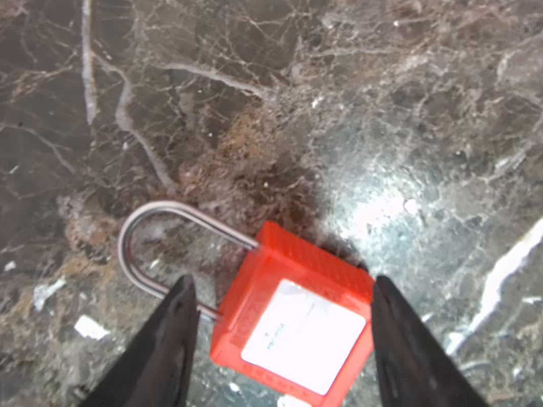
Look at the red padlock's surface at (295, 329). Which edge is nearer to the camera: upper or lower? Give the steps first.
Normal (right, down, forward): [0.04, 0.38, -0.93]
Result: upper

